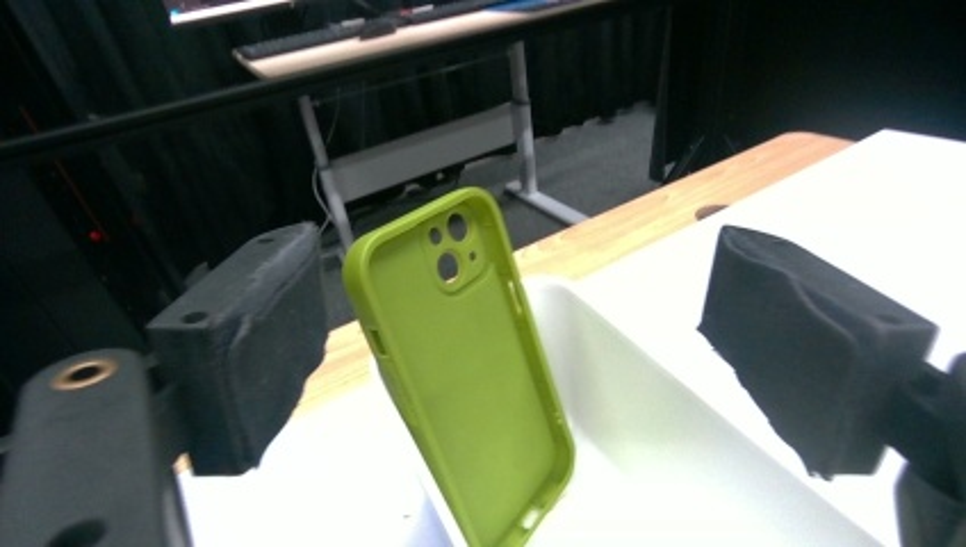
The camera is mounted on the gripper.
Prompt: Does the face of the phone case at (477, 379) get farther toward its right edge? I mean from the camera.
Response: yes

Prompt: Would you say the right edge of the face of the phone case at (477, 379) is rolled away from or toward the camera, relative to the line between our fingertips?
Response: away from the camera

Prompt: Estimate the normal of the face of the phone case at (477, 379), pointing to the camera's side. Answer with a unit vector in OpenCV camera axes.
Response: (0.71, 0.00, -0.71)

